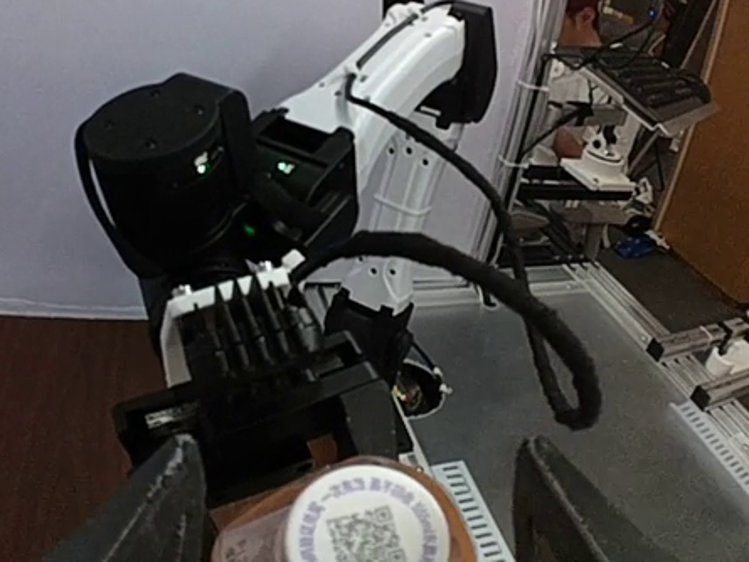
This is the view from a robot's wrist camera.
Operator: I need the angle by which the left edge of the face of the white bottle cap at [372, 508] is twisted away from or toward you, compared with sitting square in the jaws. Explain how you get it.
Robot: Normal (right, down, forward): [0.11, -0.52, -0.85]
Line between the fingertips: [1.00, 0.00, 0.03]
Result: 5° toward me
